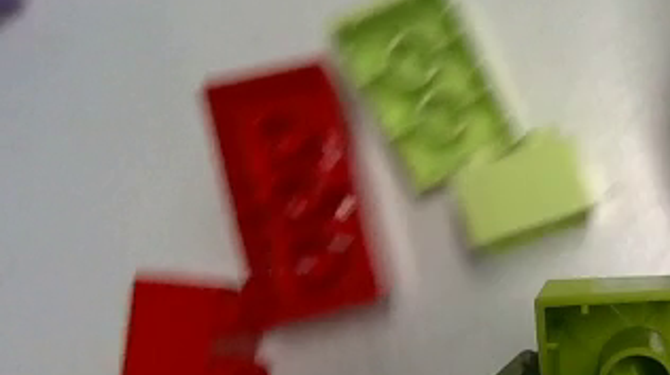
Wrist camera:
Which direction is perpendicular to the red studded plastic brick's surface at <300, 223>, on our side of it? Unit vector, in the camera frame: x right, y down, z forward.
[-0.26, -0.18, -0.95]
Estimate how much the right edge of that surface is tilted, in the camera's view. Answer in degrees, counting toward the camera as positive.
18
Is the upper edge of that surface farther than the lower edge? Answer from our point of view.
yes
